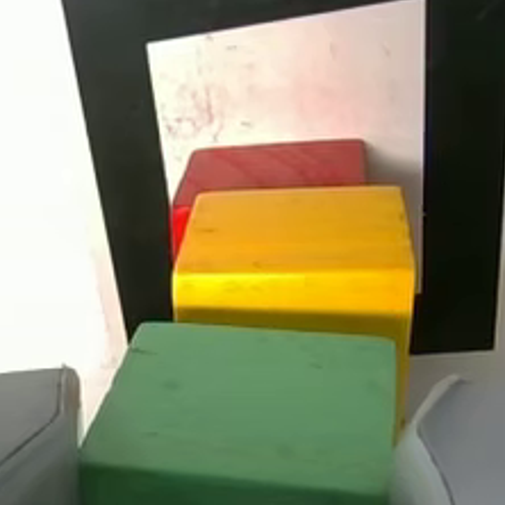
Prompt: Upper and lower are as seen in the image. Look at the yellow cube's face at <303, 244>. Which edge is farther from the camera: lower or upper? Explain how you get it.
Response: Normal (right, down, forward): x=-0.04, y=-0.91, z=-0.41
Result: the upper edge

